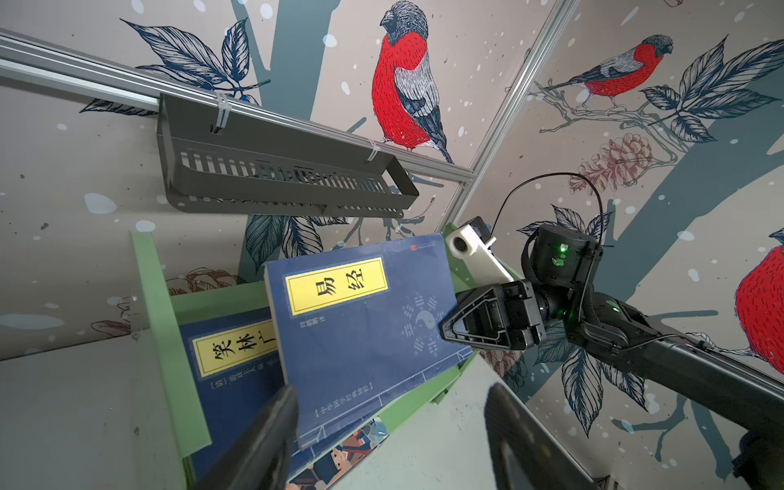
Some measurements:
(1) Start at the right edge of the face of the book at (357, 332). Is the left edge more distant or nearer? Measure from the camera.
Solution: nearer
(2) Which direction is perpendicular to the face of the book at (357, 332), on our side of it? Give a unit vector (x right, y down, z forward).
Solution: [0.51, -0.26, -0.82]
